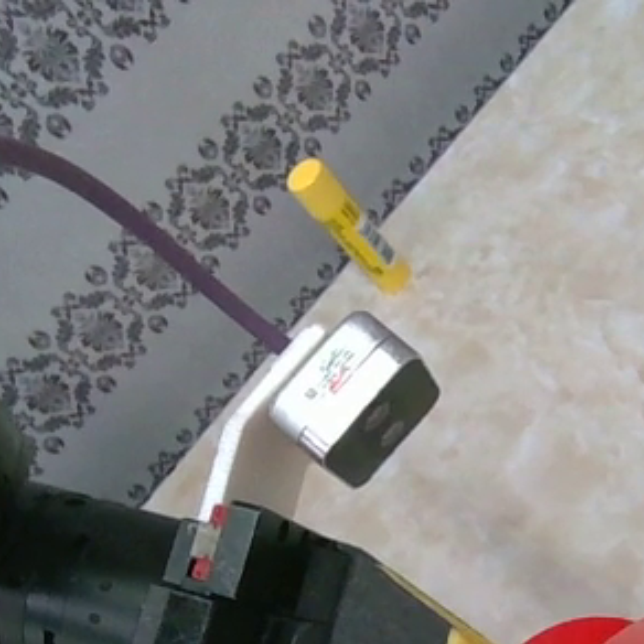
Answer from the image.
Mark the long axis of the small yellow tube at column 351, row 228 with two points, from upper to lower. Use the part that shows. column 297, row 165 and column 403, row 287
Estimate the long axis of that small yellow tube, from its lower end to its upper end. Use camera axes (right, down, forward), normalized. [-0.58, -0.57, -0.58]
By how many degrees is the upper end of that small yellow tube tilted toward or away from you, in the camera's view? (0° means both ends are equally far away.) toward by 33°
